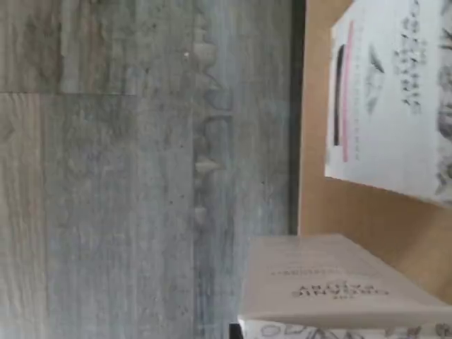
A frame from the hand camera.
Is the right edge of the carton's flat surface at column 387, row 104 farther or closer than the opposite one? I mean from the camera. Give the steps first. Normal (right, down, forward): (-1.00, 0.01, -0.01)
Result: Closer
